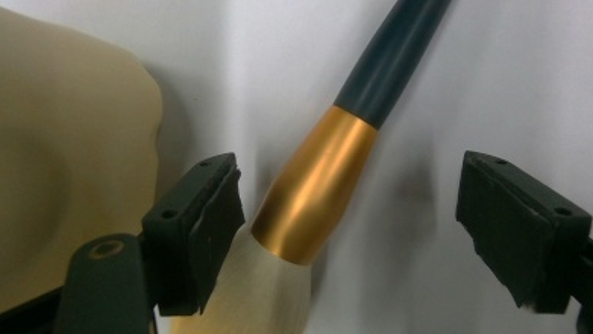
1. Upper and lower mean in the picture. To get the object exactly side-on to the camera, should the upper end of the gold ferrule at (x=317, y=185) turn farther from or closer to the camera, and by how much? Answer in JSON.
{"turn": "farther", "degrees": 1}
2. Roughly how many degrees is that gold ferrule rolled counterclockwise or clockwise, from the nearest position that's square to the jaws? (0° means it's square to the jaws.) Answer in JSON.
{"direction": "CW", "degrees": 32}
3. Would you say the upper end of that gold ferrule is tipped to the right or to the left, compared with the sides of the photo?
right
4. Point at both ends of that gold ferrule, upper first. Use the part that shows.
(x=356, y=117) and (x=276, y=255)
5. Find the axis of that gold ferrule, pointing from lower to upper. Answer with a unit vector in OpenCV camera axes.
x=0.51, y=-0.86, z=0.01
